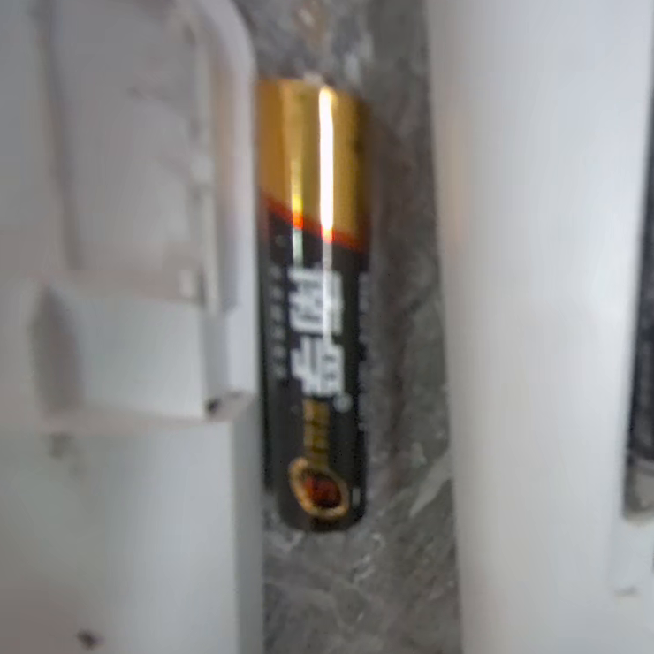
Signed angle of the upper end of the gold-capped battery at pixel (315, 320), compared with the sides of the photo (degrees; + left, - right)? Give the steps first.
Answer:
Ends: upper (313, 79); lower (316, 530)
Result: 0
